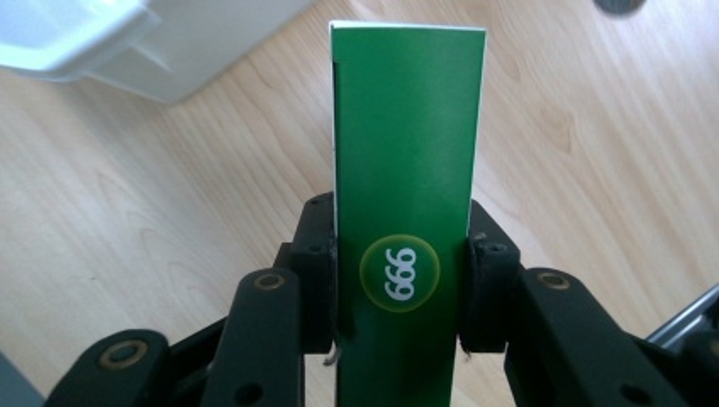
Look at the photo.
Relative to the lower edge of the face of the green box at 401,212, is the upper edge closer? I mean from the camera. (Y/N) Y
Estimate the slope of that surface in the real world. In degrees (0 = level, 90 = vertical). 8°.
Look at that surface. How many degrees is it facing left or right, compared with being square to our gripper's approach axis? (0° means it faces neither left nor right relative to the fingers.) 1° right.
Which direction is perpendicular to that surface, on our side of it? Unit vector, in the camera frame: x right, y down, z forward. (0.02, 0.20, -0.98)
